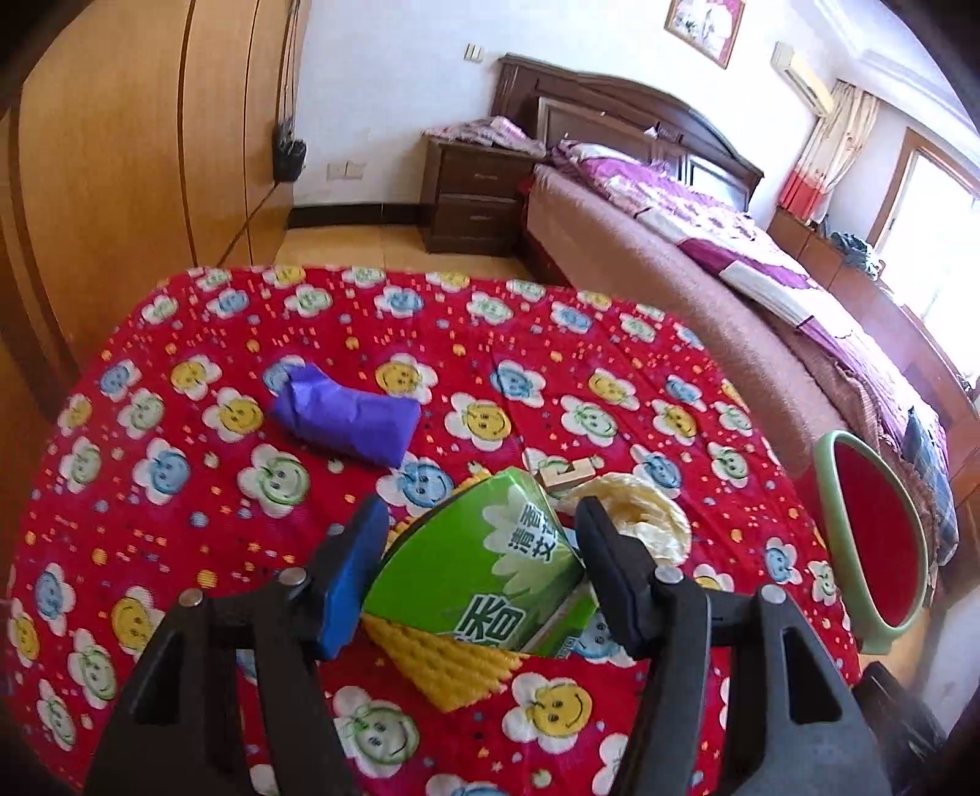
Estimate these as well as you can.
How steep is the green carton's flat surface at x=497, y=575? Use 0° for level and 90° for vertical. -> 42 degrees.
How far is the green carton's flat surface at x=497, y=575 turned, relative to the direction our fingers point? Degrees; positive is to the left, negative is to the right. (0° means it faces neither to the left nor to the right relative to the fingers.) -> -18
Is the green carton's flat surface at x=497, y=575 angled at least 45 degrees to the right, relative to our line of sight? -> No.
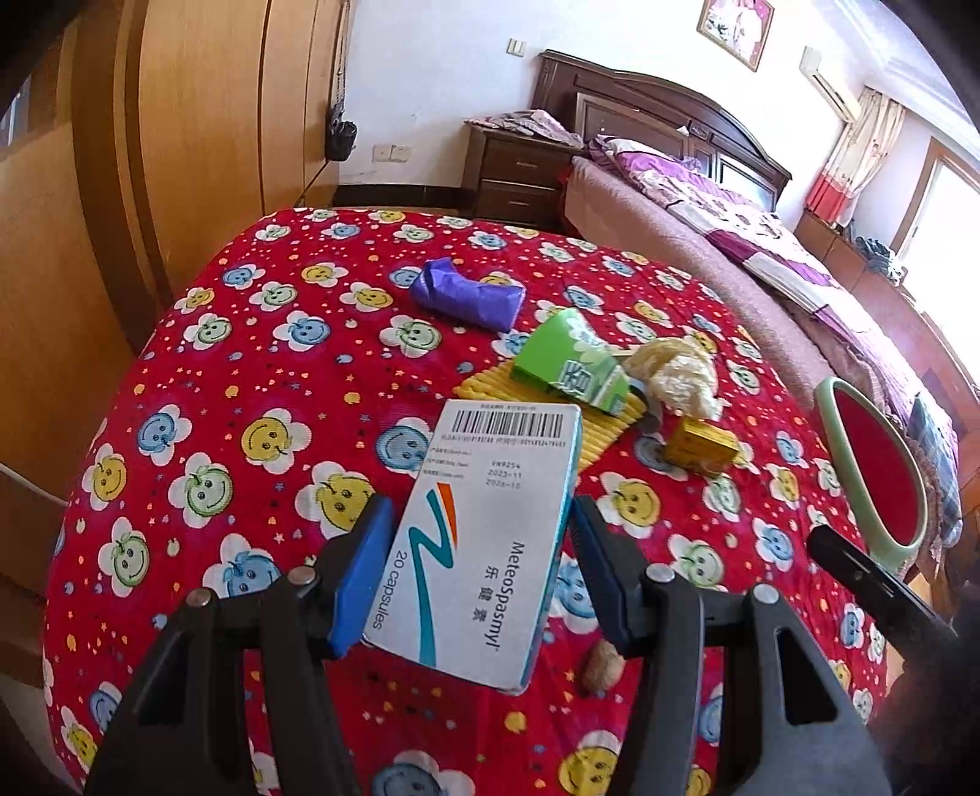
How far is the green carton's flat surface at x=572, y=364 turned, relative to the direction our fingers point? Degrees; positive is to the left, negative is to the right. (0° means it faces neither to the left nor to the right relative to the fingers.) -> -11
